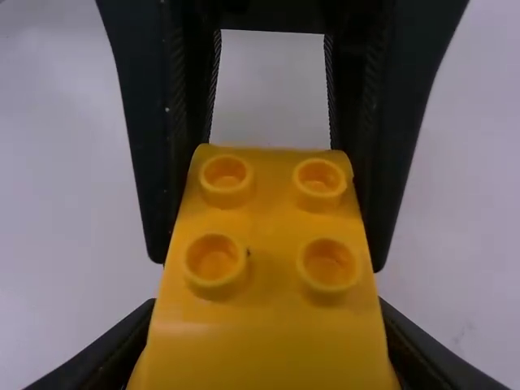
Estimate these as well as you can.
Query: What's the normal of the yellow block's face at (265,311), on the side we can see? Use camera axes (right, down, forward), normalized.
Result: [0.03, -0.57, -0.82]
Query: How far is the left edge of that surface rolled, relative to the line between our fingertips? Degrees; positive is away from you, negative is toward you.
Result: -2
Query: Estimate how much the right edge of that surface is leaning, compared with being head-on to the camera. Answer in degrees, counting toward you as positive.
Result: -2
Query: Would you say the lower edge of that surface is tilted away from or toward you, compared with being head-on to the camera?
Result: toward
